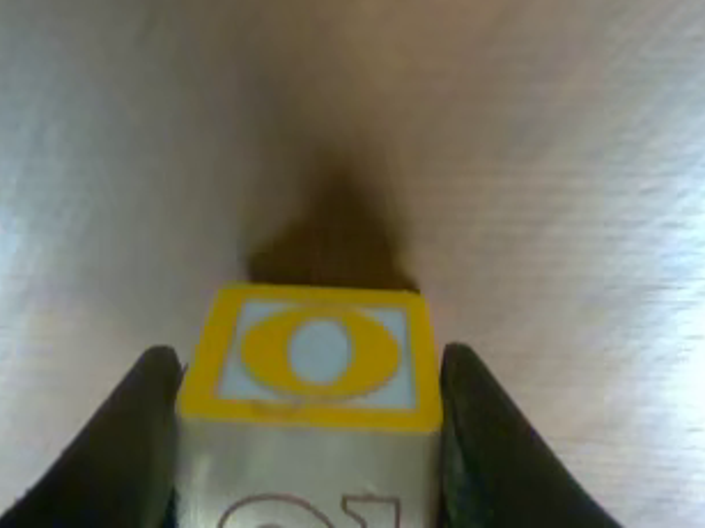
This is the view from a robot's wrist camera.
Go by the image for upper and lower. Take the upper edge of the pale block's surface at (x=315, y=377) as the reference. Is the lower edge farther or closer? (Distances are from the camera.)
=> Closer.
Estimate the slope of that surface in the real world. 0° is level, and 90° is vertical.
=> 84°.
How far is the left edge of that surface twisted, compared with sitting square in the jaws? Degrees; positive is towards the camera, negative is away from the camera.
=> 0
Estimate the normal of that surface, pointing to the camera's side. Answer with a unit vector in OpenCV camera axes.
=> (0.03, -0.85, -0.53)
